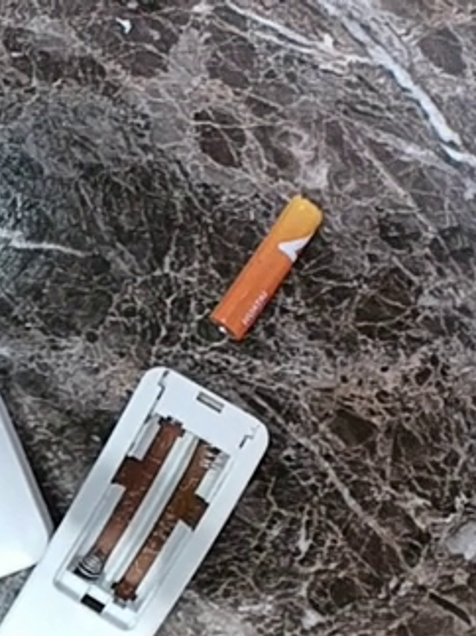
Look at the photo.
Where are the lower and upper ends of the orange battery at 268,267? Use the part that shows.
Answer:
223,330 and 312,204
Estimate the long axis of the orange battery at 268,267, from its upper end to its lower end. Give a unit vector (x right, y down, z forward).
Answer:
[-0.59, 0.78, -0.19]
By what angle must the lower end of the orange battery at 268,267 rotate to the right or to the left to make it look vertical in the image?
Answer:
Turn it right by 35 deg.
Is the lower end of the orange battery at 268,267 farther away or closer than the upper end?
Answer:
Closer.
